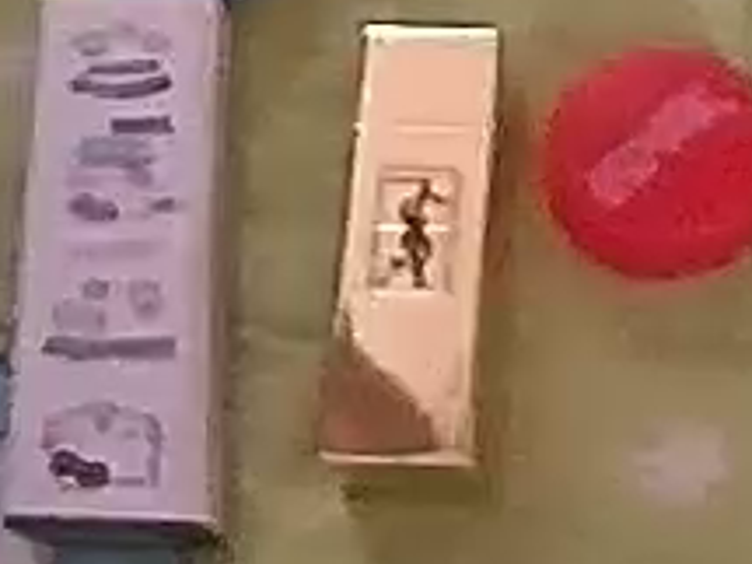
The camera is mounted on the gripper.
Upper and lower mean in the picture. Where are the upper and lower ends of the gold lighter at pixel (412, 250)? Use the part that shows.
(429, 24) and (396, 474)
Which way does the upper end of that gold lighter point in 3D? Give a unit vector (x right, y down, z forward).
[0.08, -0.96, 0.25]
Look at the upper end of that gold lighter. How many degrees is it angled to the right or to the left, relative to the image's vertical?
right by 4 degrees
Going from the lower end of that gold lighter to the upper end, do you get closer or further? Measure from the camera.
further
